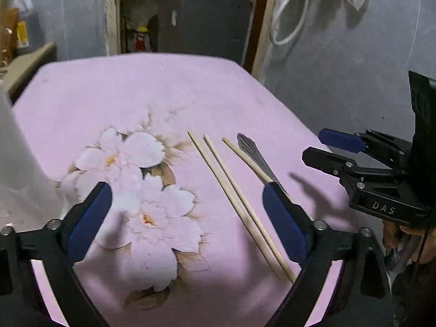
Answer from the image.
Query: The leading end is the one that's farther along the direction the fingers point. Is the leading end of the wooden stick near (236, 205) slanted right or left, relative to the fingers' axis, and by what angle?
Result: 25° left
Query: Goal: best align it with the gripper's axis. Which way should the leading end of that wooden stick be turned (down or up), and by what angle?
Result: Turn it 28° down
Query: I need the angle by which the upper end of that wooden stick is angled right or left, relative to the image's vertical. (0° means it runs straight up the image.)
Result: 32° left
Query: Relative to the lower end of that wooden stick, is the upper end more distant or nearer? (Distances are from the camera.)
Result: More distant
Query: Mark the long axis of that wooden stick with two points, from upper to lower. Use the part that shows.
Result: (189, 130) and (282, 279)
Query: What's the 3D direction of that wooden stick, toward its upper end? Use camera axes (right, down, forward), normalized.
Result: [-0.48, -0.73, 0.48]
